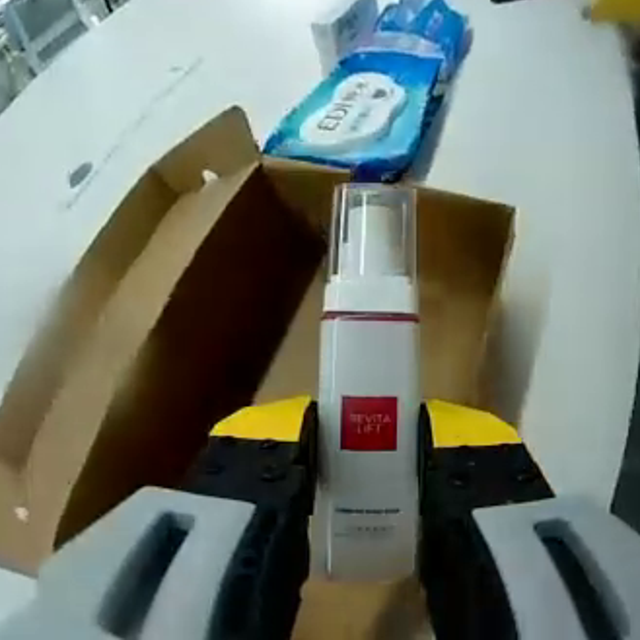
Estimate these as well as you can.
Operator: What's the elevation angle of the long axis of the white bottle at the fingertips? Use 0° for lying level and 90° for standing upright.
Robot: 12°.
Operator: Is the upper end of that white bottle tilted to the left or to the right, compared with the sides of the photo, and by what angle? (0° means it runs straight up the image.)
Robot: To the right by 1°.
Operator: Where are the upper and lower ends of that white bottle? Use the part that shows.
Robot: [373, 186] and [366, 579]
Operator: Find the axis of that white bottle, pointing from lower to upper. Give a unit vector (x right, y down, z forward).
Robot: [0.05, -0.98, 0.17]
